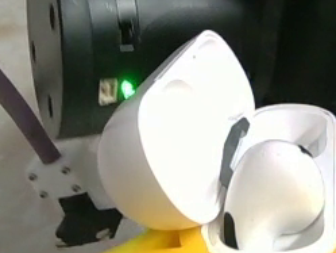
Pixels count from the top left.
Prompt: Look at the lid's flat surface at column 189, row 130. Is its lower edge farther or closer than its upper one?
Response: Closer

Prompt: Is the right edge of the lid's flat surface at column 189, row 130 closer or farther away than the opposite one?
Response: Farther away

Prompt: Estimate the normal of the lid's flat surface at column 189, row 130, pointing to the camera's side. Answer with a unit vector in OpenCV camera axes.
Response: [0.78, -0.41, -0.47]

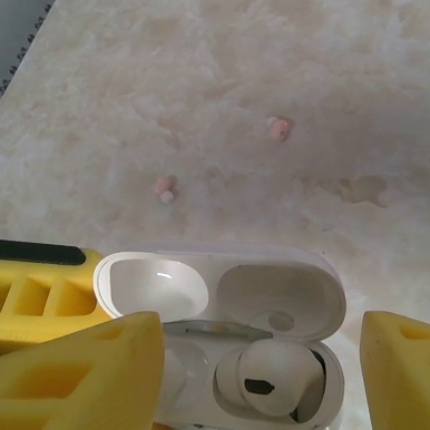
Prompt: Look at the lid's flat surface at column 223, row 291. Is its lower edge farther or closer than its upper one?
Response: Farther

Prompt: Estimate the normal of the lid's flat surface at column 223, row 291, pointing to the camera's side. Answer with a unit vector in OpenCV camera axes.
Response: [-0.29, 0.43, -0.85]

